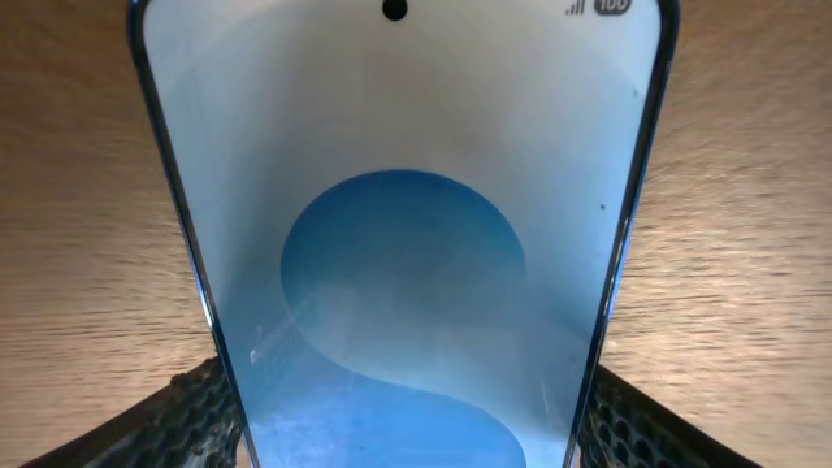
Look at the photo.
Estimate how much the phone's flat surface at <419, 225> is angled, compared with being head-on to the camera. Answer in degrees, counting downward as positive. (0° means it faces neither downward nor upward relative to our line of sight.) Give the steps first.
Normal (right, down, forward): [-0.01, 0.40, -0.92]
Result: 22

